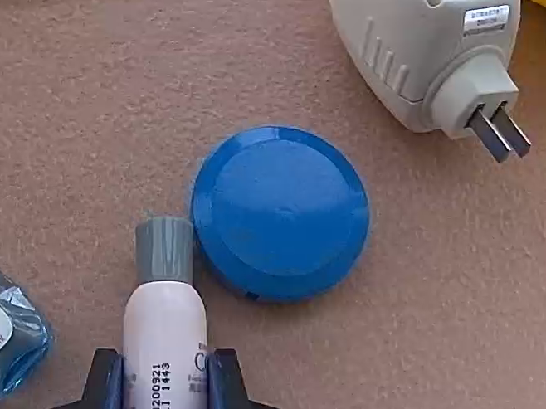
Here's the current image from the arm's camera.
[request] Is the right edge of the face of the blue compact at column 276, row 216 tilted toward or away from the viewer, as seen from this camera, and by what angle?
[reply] 8° away
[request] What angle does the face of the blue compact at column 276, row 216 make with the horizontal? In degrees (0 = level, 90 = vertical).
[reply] 3°
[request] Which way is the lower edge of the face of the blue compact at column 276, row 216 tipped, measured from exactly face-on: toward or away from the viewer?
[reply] Toward
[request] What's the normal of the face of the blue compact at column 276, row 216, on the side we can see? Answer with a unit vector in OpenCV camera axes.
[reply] x=0.13, y=-0.32, z=-0.94
